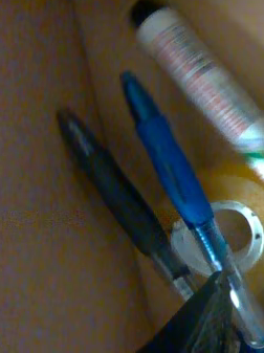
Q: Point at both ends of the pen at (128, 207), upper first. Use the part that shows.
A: (60, 109) and (191, 296)
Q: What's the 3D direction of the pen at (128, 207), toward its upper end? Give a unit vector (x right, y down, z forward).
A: [-0.53, -0.85, -0.02]
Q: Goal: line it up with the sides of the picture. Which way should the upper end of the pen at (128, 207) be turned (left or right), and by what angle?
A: Turn it 35 deg right.
